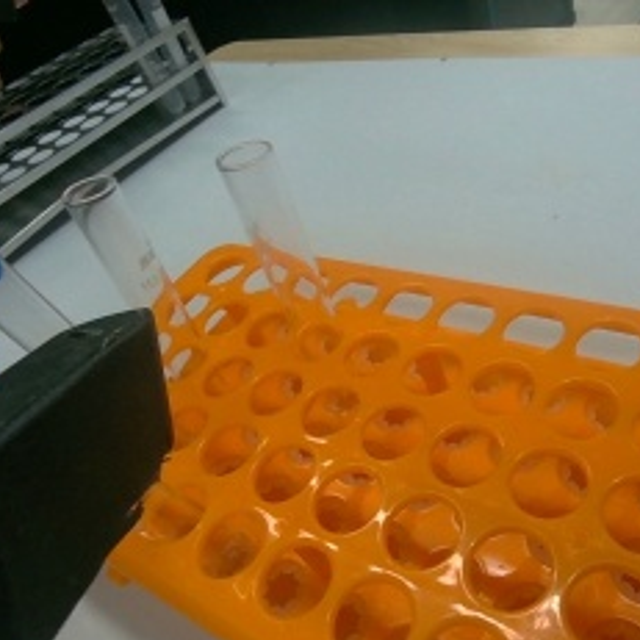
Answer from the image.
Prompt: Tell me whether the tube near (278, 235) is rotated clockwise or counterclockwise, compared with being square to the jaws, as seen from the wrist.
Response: Counterclockwise

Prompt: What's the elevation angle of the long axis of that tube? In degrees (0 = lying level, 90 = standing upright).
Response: 84 degrees

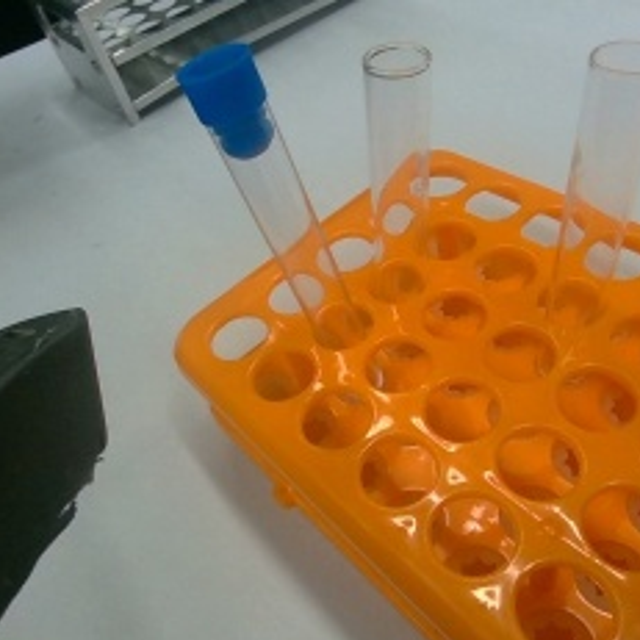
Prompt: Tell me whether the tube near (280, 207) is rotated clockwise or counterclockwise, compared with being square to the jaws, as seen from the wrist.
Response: Counterclockwise

